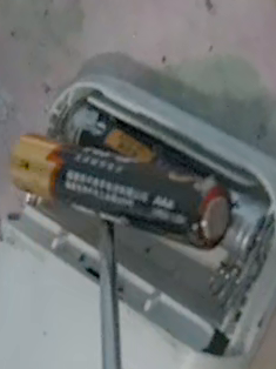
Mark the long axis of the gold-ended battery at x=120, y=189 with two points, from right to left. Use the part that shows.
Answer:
x=229, y=221 and x=10, y=158
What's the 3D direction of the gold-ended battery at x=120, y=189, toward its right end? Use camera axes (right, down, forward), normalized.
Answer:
(0.88, 0.23, -0.41)
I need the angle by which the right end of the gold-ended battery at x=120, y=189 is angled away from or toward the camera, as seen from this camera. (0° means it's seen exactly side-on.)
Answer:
26° toward the camera.
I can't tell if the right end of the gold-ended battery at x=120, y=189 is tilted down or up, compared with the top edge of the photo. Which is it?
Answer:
Down.
